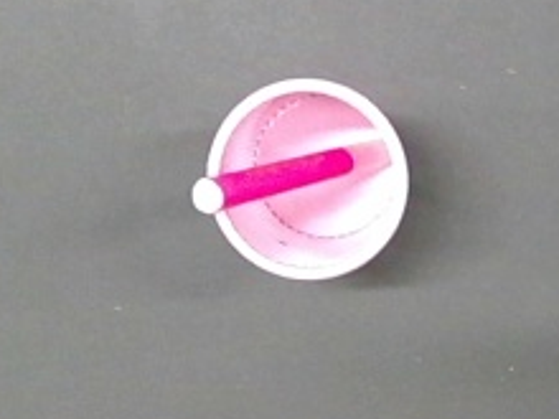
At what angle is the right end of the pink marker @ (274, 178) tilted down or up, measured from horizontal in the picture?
14° up
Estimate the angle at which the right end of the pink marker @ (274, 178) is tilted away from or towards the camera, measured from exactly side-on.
44° away
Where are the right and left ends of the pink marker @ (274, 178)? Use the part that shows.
(355, 158) and (192, 199)
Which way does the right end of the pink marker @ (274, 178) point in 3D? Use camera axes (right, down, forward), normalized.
x=0.70, y=-0.21, z=0.68
